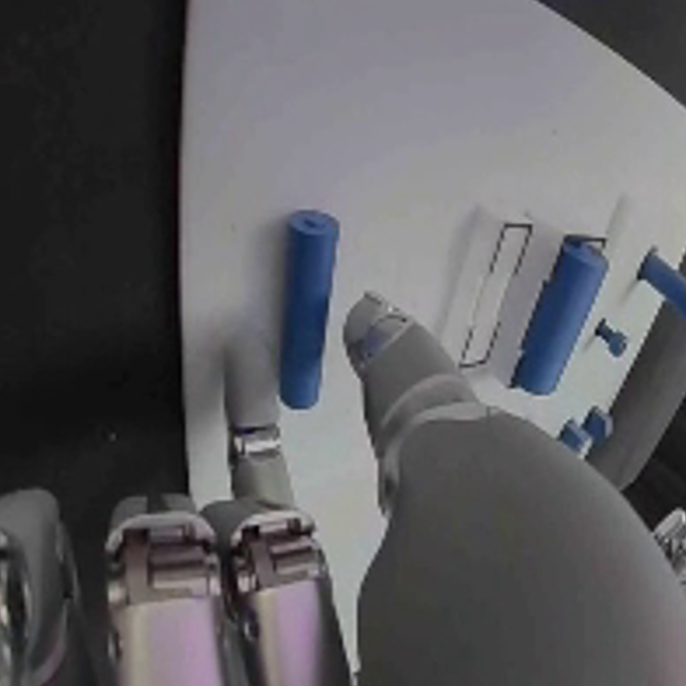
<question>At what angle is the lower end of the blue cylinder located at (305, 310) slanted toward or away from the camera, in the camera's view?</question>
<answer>31° away</answer>
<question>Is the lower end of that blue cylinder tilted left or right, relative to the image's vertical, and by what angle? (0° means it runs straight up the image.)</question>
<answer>5° left</answer>
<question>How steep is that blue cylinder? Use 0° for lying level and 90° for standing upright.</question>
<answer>2°</answer>
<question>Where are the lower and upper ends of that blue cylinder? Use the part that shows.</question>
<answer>(298, 408) and (314, 211)</answer>
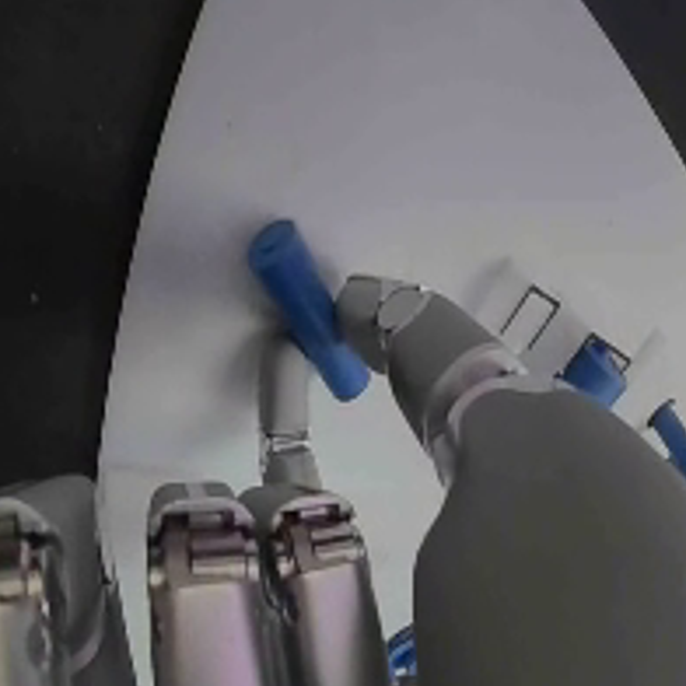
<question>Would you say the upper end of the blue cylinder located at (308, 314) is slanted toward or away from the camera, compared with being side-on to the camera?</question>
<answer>Toward</answer>
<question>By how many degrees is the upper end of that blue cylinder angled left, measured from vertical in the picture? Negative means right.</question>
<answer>27</answer>
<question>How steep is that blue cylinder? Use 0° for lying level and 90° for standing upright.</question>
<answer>3°</answer>
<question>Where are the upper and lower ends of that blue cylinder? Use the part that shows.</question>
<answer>(266, 228) and (350, 398)</answer>
